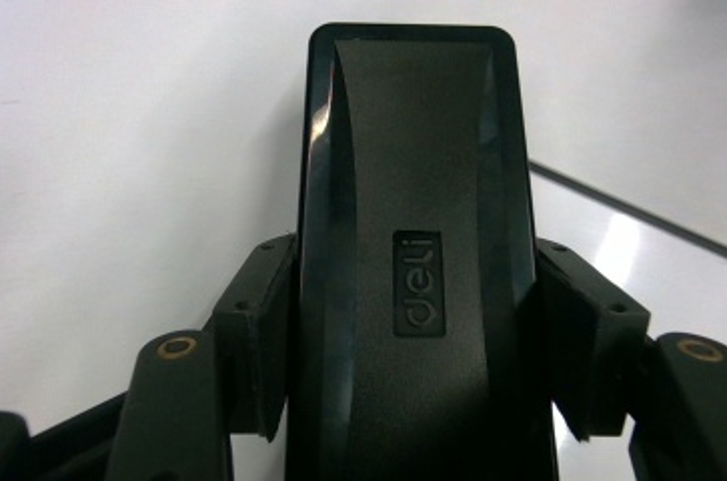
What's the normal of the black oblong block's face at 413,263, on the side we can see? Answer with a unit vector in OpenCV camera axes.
[0.01, -0.26, -0.97]
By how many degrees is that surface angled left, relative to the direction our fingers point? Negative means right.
-2
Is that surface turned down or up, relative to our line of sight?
Up
